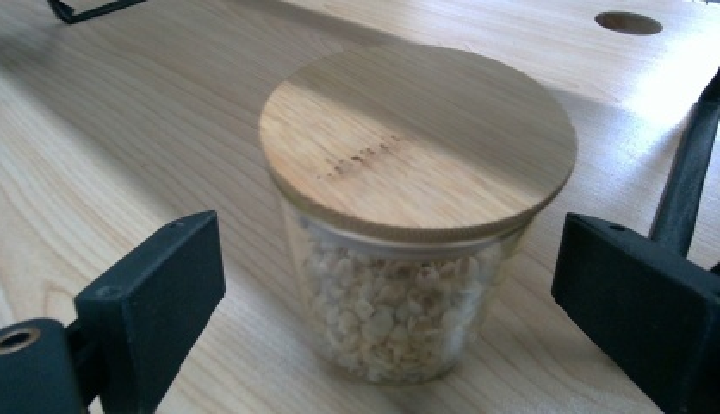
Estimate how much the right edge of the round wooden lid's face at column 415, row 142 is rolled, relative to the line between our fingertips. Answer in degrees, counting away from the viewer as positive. -1
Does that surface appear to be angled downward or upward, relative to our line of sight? Up
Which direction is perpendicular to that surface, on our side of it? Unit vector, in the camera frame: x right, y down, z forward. [0.01, -0.67, -0.74]
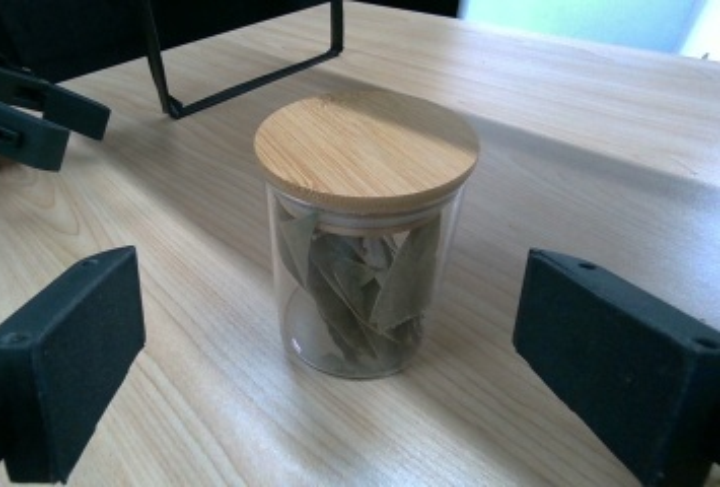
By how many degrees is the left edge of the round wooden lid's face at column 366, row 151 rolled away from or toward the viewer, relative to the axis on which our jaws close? Away by 5 deg
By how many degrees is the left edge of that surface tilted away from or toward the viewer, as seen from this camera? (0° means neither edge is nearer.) Toward by 3 deg
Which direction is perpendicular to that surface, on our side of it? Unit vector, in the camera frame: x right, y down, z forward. [0.03, -0.75, -0.66]
